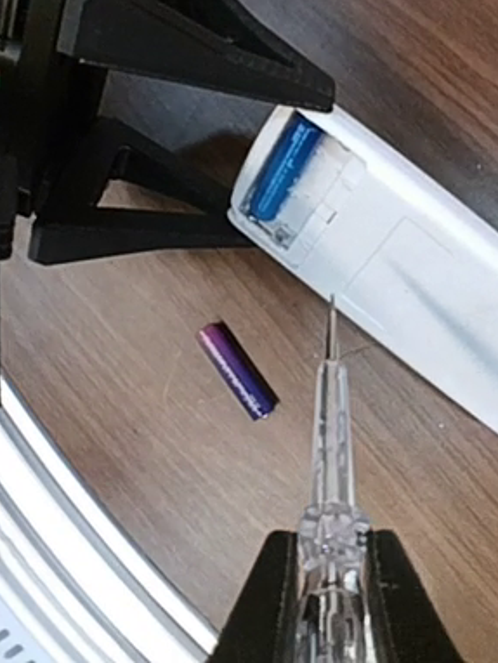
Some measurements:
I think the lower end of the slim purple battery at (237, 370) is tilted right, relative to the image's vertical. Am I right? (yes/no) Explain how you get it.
Ends: lower (268, 414); upper (206, 325)
Result: yes
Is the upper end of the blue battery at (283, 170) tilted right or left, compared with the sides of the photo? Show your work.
Ends: upper (310, 121); lower (257, 220)
Result: right
